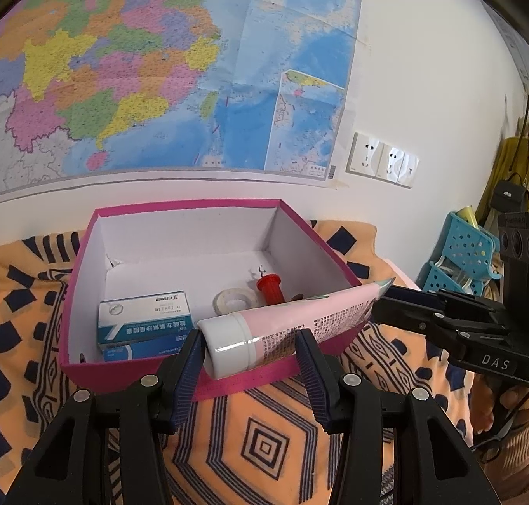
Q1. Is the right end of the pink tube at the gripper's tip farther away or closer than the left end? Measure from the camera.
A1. Farther away

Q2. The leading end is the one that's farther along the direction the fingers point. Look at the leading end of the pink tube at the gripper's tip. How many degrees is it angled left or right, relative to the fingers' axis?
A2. 62° right

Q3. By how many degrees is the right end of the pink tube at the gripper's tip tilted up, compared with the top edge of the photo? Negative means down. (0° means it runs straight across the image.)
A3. 19

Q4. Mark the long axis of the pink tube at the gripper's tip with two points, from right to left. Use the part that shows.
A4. <392, 289> and <201, 353>

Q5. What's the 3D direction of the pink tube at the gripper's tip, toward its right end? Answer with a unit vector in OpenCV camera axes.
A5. [0.85, -0.10, 0.51]

